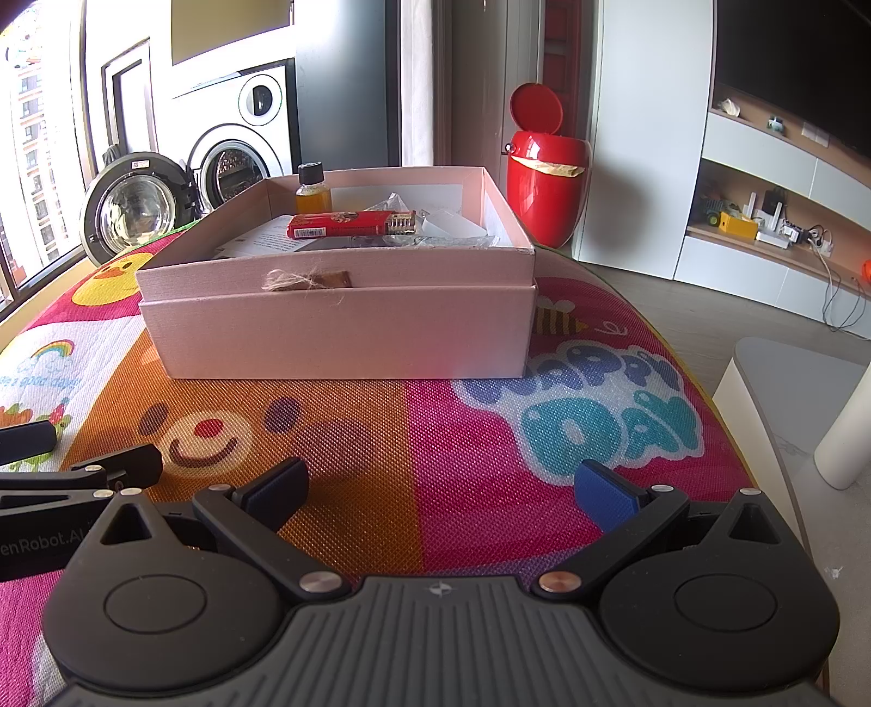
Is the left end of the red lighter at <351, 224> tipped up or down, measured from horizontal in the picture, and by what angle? Down by 3 degrees.
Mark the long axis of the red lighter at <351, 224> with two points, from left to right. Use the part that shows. <286, 229> and <416, 222>
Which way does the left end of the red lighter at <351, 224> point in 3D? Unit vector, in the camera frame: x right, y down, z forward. [-1.00, 0.02, -0.06]
